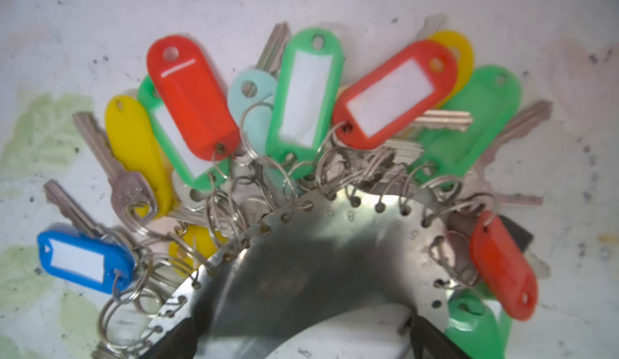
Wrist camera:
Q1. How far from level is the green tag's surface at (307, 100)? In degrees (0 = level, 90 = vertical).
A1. 5°

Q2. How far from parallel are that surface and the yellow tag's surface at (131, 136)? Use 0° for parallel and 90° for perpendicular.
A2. 5°

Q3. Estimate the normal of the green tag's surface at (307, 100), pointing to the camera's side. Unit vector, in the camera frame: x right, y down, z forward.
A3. x=-0.04, y=-0.03, z=-1.00

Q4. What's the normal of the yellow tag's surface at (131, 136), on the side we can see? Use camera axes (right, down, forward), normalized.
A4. x=-0.02, y=0.06, z=-1.00

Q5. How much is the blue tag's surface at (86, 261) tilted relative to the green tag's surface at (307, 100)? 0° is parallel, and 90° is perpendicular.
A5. 4°

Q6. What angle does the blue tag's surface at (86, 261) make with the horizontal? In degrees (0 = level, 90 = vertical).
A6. 2°

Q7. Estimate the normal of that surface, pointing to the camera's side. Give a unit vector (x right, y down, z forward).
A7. x=-0.05, y=0.04, z=-1.00

